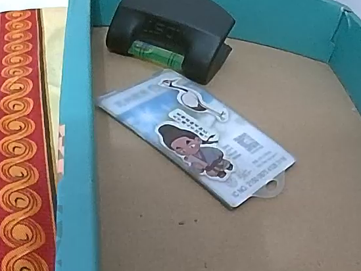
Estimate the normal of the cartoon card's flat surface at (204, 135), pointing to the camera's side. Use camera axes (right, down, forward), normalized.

[0.21, -0.72, -0.66]

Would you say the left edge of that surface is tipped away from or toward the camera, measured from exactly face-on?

toward the camera

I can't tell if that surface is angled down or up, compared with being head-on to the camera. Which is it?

up

